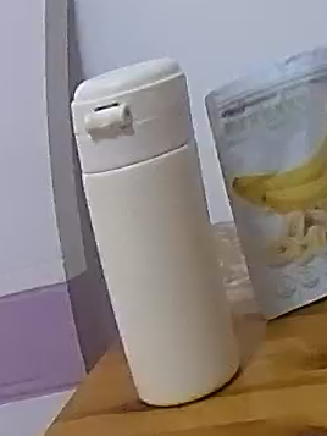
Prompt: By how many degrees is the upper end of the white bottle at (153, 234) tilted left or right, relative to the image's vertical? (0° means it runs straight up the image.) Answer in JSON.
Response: {"direction": "left", "degrees": 12}

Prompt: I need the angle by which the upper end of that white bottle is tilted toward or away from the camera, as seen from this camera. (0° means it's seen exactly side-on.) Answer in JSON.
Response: {"direction": "toward", "degrees": 17}

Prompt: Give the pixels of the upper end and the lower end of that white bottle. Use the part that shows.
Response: (125, 67) and (195, 399)

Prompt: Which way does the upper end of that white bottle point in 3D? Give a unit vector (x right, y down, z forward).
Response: x=-0.24, y=-0.93, z=-0.27

